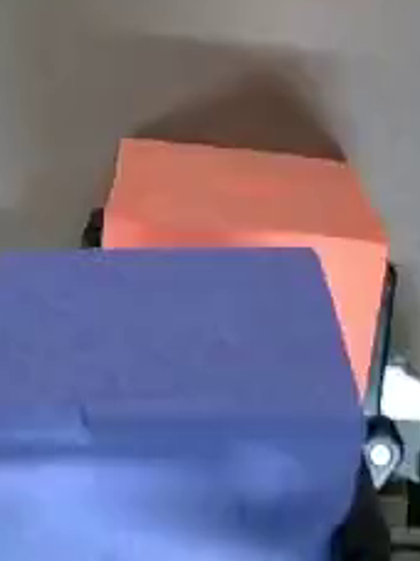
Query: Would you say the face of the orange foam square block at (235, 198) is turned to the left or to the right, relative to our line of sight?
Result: right
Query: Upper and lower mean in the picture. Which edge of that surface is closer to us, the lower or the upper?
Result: lower
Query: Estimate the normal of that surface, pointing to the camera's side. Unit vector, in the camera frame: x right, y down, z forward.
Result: [0.09, -0.93, -0.35]
